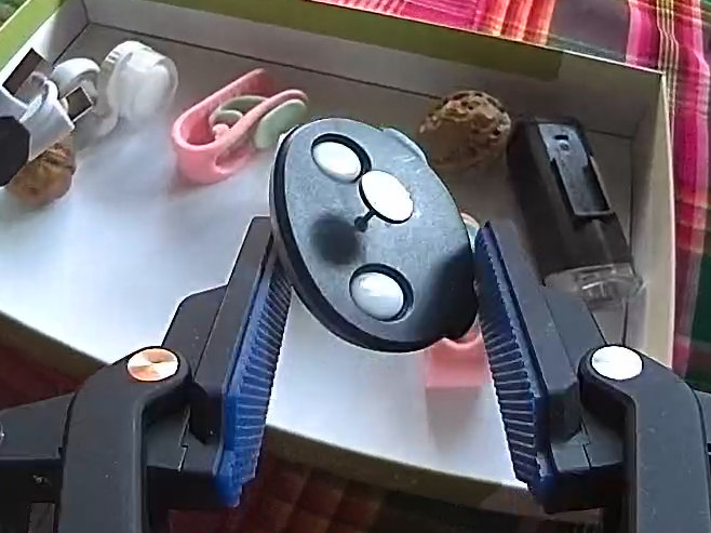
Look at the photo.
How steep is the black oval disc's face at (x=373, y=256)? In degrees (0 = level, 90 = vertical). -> 27 degrees
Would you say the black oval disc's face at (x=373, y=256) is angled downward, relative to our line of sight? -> no
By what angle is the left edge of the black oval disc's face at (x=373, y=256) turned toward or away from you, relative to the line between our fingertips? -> 29 degrees toward me
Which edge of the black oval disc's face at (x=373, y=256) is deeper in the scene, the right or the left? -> the right edge
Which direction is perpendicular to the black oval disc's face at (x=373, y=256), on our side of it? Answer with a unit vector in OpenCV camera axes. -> [0.46, -0.39, -0.80]
